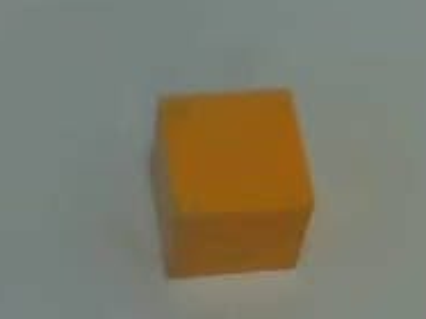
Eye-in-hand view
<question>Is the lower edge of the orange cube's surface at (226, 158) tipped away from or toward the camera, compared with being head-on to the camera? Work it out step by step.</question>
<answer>Normal (right, down, forward): (0.05, -0.51, -0.86)
Result: Toward the camera</answer>
